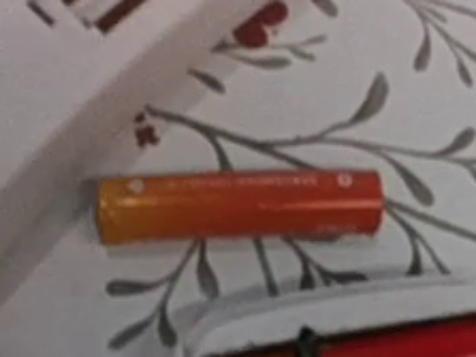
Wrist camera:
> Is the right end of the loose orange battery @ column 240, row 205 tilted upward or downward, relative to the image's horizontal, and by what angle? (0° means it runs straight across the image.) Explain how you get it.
Ends: right column 385, row 203; left column 94, row 214
Result: upward by 2 degrees
